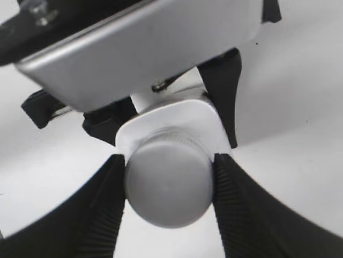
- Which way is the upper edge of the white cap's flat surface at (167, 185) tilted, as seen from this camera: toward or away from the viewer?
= toward the viewer
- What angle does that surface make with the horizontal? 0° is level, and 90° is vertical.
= 2°
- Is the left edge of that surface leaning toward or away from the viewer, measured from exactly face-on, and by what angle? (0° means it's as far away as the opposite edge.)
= away from the viewer by 8°
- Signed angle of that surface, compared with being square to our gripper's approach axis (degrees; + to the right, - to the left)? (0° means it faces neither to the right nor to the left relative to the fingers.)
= -8
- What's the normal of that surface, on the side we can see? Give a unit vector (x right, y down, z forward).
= [-0.11, 0.20, -0.97]
